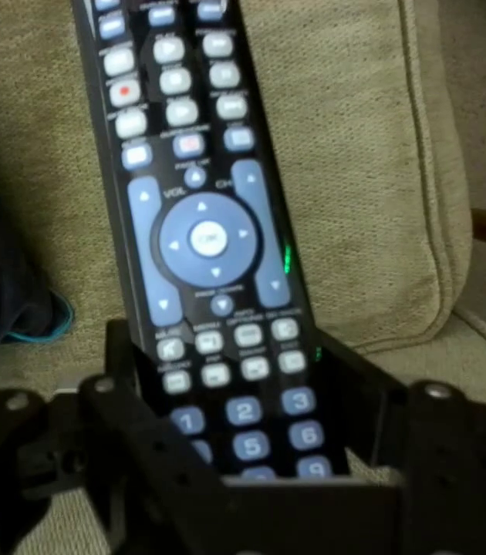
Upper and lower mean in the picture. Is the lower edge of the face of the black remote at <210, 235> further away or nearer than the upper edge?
nearer
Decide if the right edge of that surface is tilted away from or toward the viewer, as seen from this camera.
away
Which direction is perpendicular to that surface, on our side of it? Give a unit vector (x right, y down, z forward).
[0.21, -0.11, -0.97]
